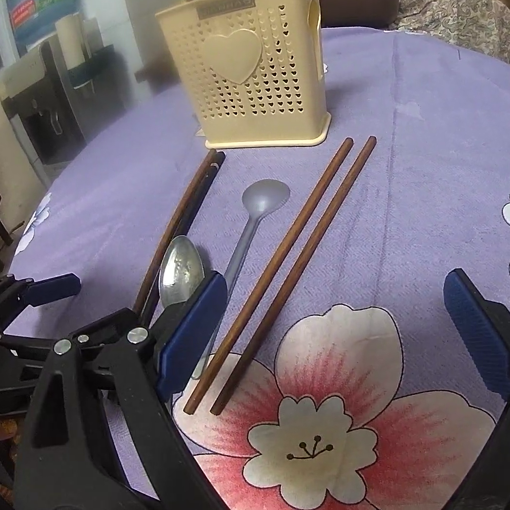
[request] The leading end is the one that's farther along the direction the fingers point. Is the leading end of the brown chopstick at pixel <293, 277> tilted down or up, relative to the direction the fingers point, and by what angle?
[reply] Up by 32°.
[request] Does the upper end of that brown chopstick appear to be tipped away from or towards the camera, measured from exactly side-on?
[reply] Away.
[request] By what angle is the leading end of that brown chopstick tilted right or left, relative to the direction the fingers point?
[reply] Right by 27°.
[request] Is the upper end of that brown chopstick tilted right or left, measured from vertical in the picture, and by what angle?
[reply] Right by 30°.
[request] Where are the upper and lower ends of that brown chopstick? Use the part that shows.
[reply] <374, 136> and <213, 414>
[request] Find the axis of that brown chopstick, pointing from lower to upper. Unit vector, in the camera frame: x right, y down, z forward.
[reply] [0.53, -0.77, 0.35]
